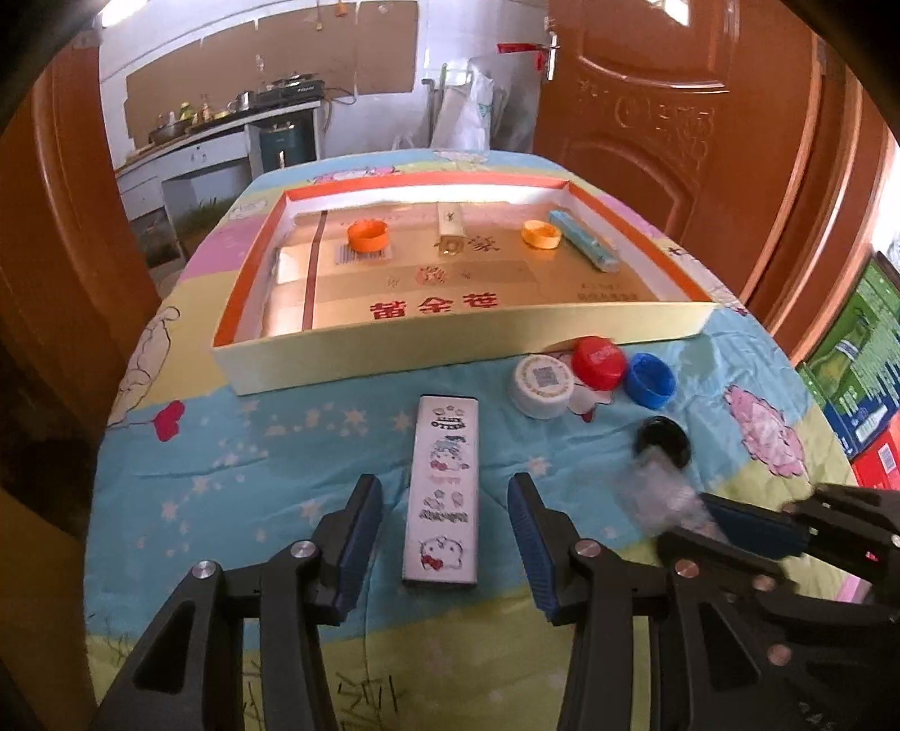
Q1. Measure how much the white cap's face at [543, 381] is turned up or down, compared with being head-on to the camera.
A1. 39 degrees up

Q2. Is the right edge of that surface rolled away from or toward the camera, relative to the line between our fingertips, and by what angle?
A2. 1 degree away from the camera

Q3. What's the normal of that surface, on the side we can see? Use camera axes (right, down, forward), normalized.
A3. (0.04, -0.64, -0.77)

